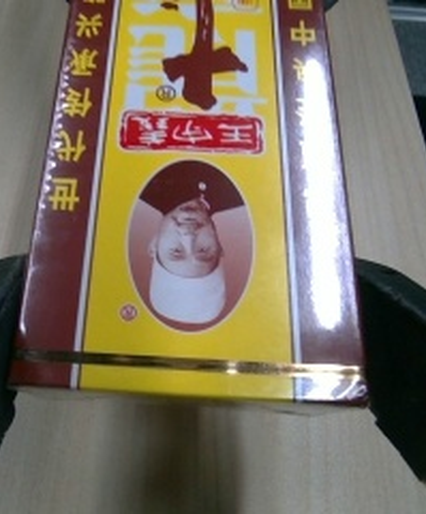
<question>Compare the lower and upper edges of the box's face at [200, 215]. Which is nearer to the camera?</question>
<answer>Lower</answer>
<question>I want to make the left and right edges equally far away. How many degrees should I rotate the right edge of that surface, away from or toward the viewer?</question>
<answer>Turn it toward the viewer by 5 degrees</answer>
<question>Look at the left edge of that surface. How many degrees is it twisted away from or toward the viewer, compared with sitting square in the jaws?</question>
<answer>Away by 2 degrees</answer>
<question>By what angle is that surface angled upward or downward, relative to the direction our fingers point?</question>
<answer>Up by 37 degrees</answer>
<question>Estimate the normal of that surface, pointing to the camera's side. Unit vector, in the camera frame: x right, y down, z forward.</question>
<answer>[0.10, -0.33, -0.94]</answer>
